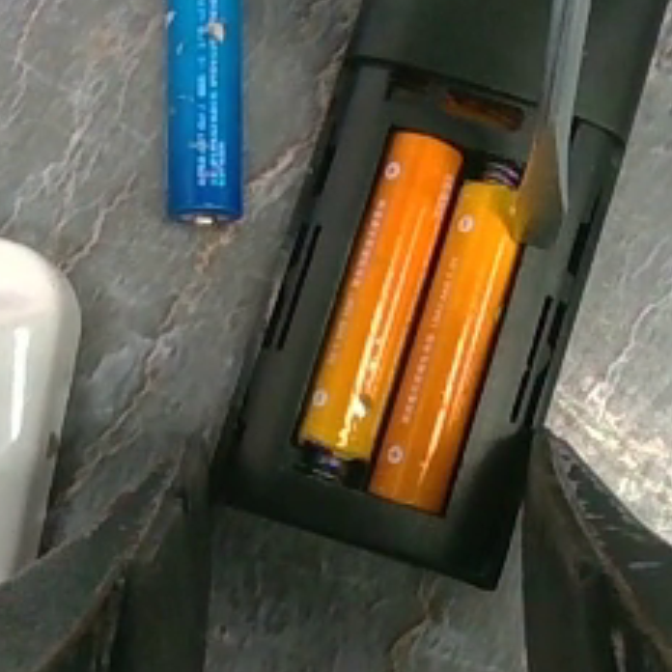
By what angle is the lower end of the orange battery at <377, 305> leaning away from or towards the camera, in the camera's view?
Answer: 7° towards
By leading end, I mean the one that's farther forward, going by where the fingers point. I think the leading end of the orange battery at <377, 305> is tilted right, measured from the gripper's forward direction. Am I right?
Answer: yes
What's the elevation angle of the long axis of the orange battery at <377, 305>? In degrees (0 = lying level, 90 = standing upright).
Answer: 1°
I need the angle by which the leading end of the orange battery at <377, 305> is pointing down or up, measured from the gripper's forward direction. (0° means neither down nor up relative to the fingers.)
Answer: 34° up
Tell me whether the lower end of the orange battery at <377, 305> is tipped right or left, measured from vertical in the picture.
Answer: left
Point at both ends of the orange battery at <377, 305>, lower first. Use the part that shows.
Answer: <323, 473> and <431, 137>
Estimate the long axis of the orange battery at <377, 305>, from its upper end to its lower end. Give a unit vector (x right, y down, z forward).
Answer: x=-0.31, y=0.95, z=-0.09
